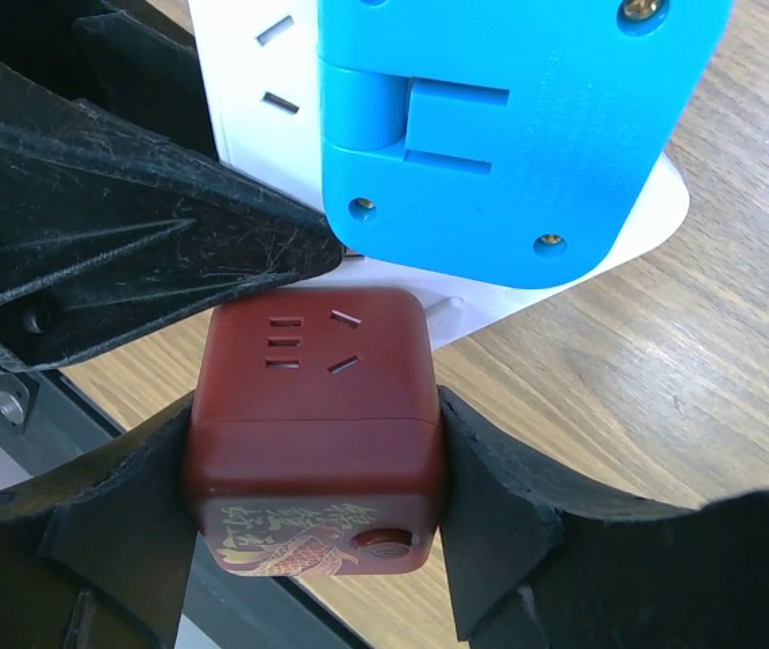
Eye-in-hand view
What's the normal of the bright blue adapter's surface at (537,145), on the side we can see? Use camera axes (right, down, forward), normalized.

[-0.20, 0.75, -0.63]

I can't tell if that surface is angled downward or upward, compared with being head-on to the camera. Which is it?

down

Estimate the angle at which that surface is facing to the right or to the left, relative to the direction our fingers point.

15° left

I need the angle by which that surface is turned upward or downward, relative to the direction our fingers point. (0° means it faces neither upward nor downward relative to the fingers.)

1° down

